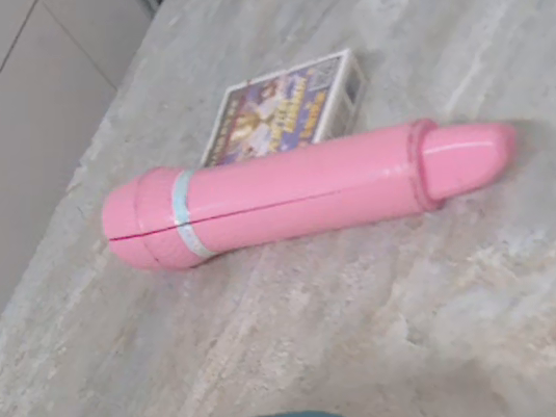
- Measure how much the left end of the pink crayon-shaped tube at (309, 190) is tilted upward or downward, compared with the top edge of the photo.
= down by 12 degrees
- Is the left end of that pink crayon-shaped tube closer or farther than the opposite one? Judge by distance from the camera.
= farther
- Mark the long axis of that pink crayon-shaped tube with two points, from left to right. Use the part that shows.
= (105, 233) and (515, 146)
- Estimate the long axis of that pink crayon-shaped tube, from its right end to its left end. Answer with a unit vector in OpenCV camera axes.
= (-0.79, 0.16, 0.59)
